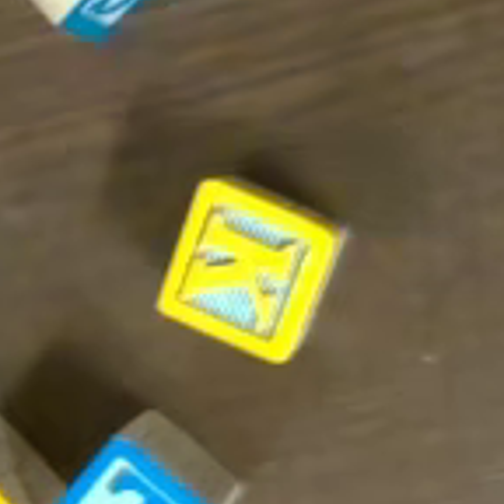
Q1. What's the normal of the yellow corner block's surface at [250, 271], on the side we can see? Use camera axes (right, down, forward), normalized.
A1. (-0.19, 0.07, -0.98)

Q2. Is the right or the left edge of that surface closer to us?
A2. the right edge

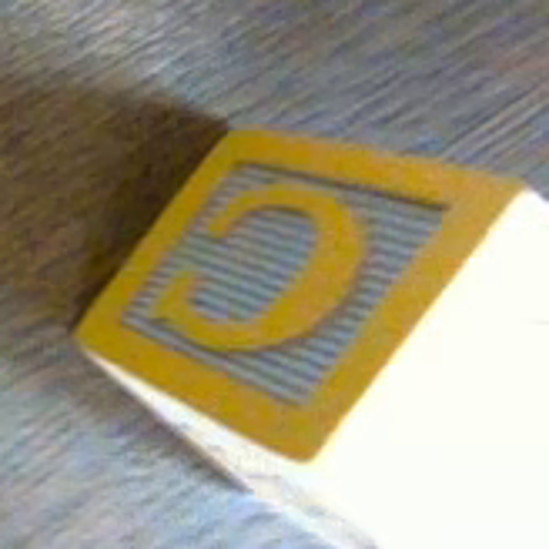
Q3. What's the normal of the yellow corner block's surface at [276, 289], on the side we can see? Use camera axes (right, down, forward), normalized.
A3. (-0.53, -0.54, -0.65)

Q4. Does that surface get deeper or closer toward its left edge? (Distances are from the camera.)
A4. deeper

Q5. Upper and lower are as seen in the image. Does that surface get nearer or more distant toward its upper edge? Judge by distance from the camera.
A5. more distant

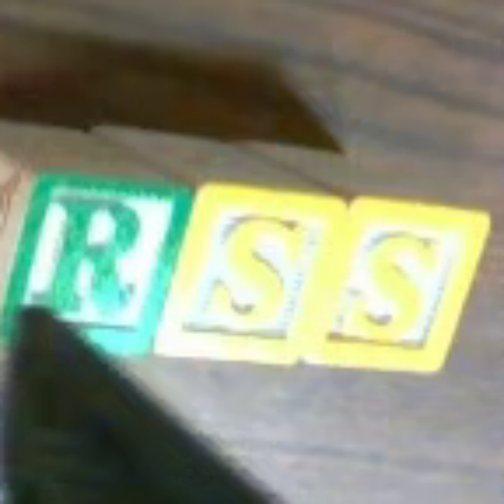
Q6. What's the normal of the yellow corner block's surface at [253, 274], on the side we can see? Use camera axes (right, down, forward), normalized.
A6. (0.63, 0.36, -0.69)

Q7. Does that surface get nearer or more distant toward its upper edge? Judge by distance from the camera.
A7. nearer

